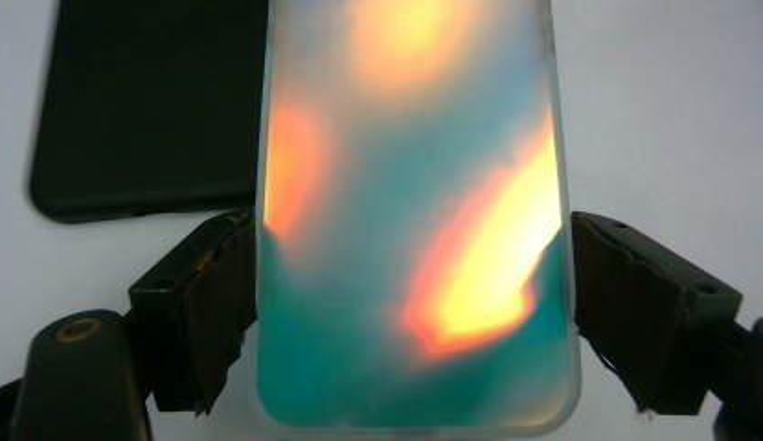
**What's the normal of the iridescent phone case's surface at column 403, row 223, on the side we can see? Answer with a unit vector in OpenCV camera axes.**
(-0.01, -0.21, -0.98)

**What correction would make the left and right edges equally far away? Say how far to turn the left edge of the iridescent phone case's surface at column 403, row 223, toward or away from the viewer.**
Turn it 3° away from the viewer

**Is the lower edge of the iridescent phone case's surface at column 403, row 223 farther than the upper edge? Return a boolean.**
False

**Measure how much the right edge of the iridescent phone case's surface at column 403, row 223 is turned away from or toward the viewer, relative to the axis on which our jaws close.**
1° toward the viewer

